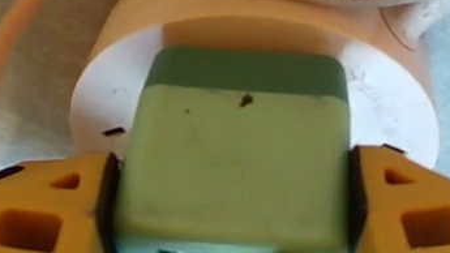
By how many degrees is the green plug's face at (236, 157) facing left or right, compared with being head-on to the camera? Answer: 1° right
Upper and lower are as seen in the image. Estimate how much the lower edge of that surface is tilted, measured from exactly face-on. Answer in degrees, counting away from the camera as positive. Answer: -43
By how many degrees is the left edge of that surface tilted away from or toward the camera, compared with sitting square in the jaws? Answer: 1° toward the camera
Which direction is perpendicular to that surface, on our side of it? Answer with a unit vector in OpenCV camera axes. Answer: x=0.01, y=-0.72, z=-0.69
